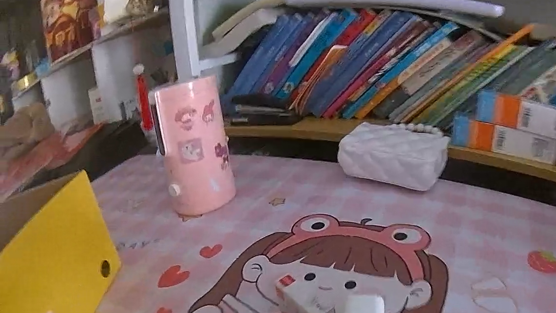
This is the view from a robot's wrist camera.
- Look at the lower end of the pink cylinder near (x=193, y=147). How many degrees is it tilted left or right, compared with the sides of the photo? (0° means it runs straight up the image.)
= 8° right
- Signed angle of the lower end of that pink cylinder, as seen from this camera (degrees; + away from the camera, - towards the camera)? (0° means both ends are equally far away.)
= 15
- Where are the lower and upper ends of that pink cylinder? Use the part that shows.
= (x=205, y=213) and (x=186, y=81)
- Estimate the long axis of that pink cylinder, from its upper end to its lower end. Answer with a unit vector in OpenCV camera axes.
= (0.08, 0.95, 0.31)
